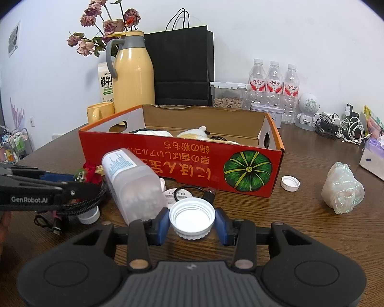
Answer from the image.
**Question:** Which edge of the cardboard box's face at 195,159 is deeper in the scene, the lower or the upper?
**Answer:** lower

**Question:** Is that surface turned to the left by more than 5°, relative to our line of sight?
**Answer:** yes

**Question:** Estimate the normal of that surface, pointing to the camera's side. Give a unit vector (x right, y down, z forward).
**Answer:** [-0.30, 0.45, -0.84]

